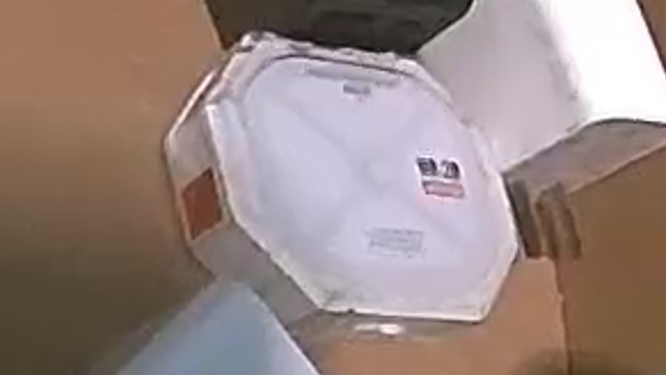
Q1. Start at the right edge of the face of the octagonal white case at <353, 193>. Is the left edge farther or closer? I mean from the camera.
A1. closer

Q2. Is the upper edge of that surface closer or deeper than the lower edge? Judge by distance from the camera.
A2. deeper

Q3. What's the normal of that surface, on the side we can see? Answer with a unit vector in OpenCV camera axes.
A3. x=0.54, y=-0.35, z=-0.77

